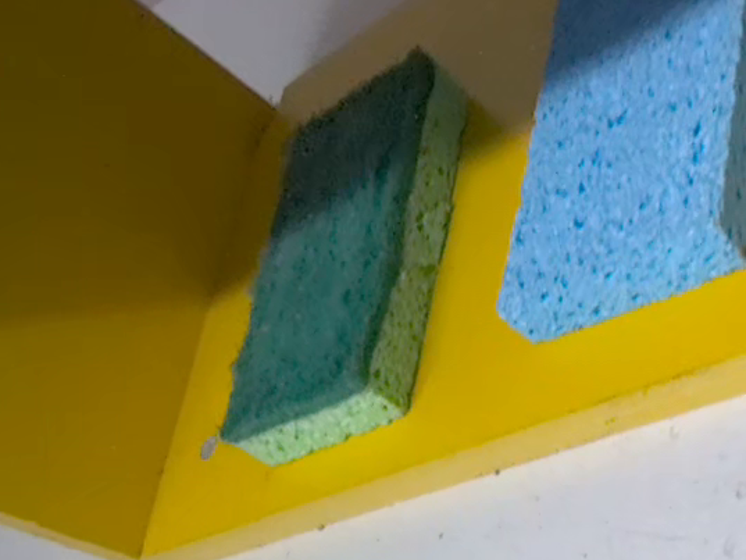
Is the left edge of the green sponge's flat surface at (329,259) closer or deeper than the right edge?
Deeper.
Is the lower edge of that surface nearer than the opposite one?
Yes.
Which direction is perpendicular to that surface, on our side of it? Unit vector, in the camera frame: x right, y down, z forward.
[-0.78, -0.49, -0.40]
